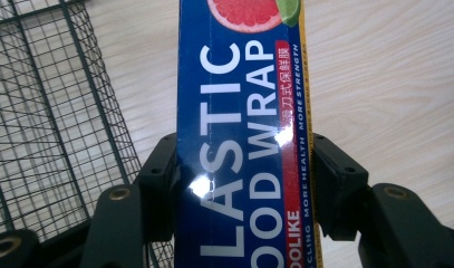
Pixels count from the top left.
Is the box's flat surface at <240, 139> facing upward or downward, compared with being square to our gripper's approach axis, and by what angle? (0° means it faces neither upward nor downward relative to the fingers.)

Upward by 27°.

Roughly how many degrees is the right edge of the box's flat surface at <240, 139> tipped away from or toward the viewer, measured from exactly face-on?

Away from the viewer by 3°.

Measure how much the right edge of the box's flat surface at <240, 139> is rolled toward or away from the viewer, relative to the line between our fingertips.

Toward the viewer by 2°.

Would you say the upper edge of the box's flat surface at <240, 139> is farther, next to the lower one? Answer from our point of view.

Yes.

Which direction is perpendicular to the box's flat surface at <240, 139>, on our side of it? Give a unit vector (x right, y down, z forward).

x=0.00, y=-0.16, z=-0.99

